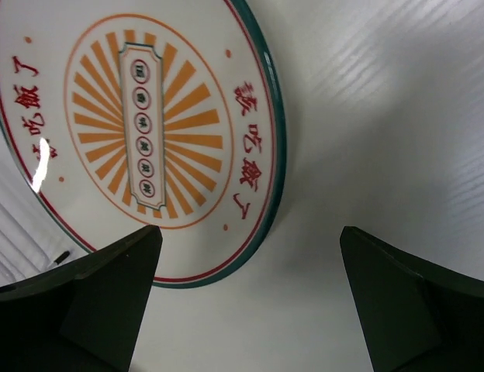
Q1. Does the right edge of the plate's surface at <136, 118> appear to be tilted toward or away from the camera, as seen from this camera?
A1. toward

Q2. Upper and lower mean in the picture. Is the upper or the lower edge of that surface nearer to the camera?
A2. upper

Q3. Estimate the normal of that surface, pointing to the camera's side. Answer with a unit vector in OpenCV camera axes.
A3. [-0.44, 0.34, -0.83]

